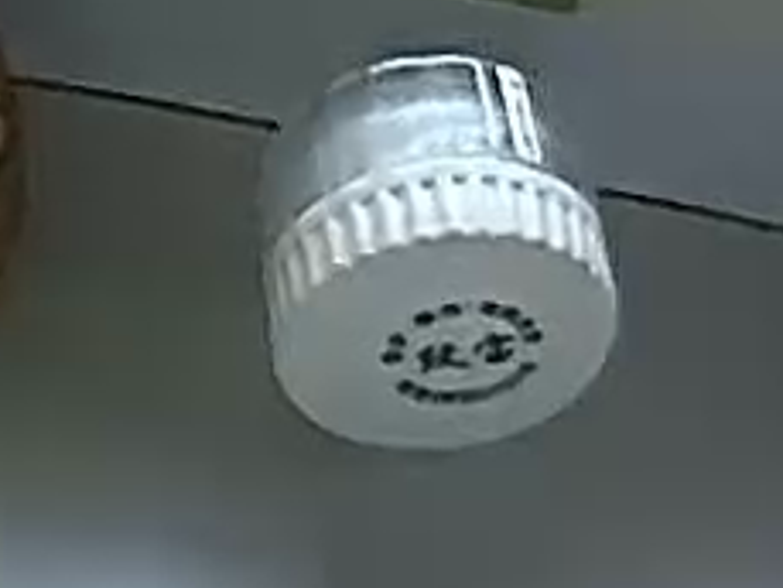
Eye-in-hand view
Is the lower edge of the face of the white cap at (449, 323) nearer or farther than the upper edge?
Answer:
farther
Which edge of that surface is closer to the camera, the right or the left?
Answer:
left
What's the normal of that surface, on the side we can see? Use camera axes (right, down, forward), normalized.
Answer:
x=0.11, y=0.74, z=-0.66
